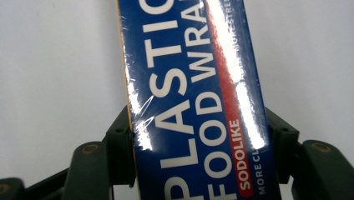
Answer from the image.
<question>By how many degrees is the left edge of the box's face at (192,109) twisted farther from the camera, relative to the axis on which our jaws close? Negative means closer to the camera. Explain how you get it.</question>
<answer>Normal (right, down, forward): (-0.03, -0.12, -0.99)
Line between the fingertips: (1.00, 0.01, 0.01)
Result: 2</answer>
